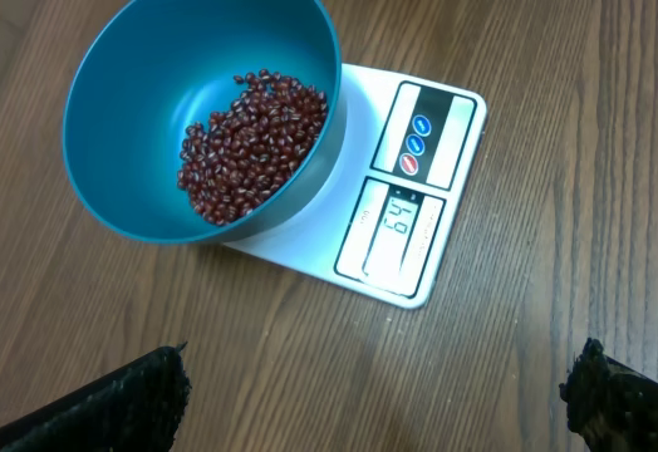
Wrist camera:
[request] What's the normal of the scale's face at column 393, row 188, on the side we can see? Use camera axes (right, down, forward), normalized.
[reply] [-0.25, -0.21, -0.95]
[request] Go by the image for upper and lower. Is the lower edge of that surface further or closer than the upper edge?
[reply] closer
